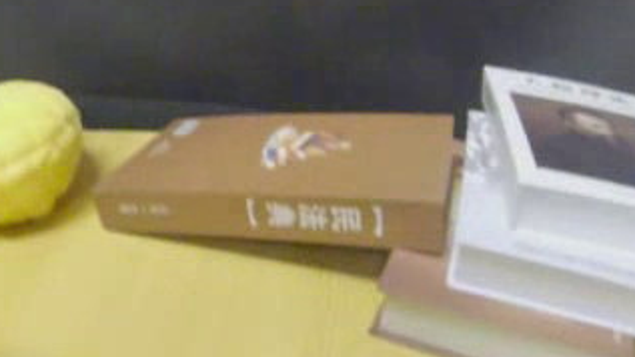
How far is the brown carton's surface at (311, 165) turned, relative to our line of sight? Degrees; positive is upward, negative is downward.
66
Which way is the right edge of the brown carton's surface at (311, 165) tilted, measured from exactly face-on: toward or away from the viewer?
Toward the viewer
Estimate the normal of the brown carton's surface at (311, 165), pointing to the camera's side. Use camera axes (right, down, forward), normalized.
(-0.11, -0.90, -0.43)
